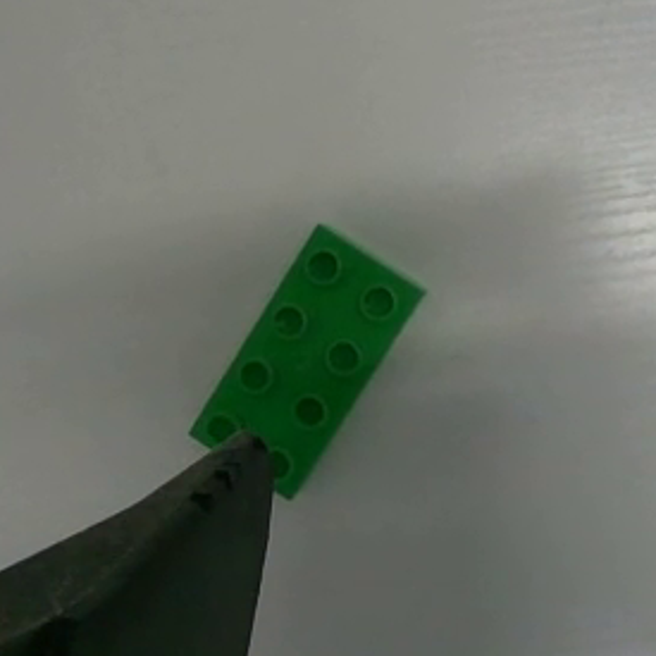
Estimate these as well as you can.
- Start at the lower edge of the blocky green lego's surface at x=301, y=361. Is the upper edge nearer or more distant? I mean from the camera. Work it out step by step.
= Normal (right, down, forward): (-0.12, 0.14, -0.98)
Result: Nearer.
